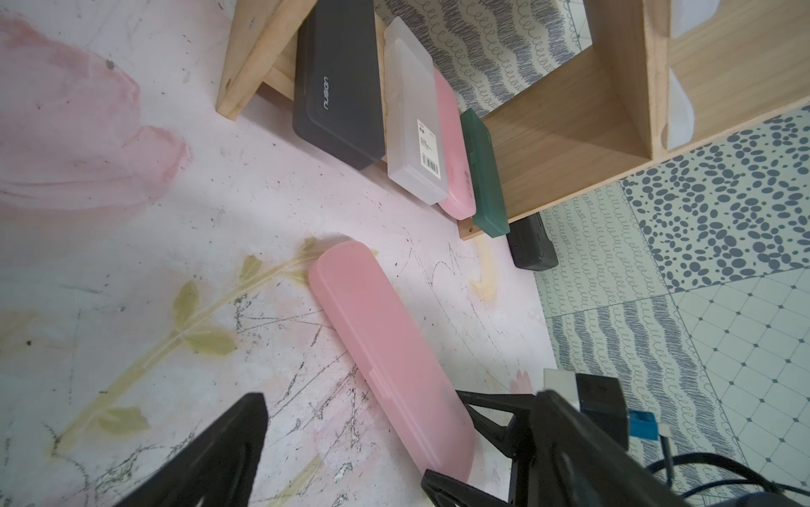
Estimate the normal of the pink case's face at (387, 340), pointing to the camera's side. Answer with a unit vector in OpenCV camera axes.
(0.67, -0.45, -0.59)
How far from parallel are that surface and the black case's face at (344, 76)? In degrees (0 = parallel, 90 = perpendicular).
11°
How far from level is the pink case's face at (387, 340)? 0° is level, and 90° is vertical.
9°
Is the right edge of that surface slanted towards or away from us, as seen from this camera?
Away from us
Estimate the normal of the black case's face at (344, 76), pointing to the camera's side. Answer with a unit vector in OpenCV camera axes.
(0.76, -0.28, -0.59)
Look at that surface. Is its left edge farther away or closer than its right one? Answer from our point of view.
Closer
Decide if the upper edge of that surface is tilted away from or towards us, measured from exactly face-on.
Away from us
